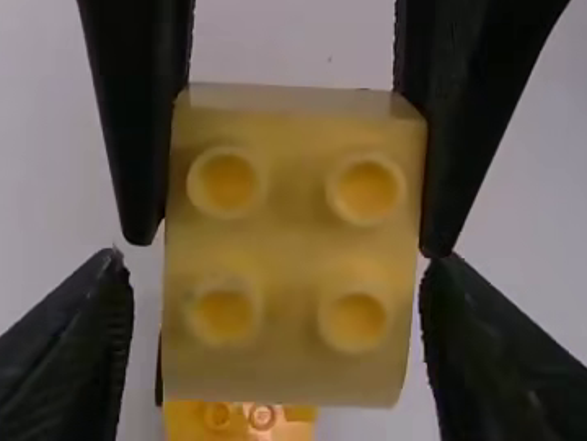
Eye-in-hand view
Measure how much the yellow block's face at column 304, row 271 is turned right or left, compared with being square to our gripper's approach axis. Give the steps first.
Normal (right, down, forward): [0.04, 0.42, -0.91]
Fingers: [-0.03, -0.65, 0.76]
Result: 0°
